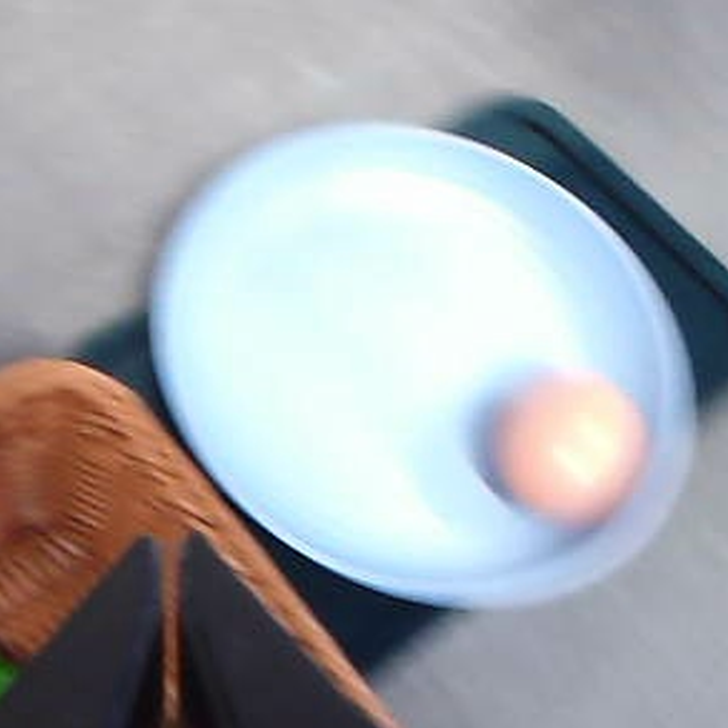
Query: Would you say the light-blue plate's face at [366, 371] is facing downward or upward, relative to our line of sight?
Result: upward
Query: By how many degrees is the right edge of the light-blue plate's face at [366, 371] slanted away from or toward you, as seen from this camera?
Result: away from me by 14 degrees
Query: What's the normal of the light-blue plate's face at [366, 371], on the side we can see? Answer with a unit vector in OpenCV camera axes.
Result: [0.22, -0.45, -0.87]
